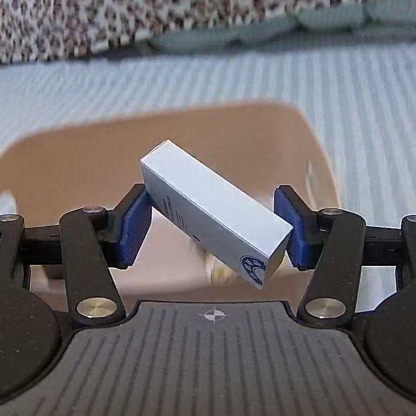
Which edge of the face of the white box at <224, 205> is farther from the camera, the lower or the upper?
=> The upper edge
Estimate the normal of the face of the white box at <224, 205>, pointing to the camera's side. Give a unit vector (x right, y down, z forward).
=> x=-0.06, y=-0.51, z=-0.86
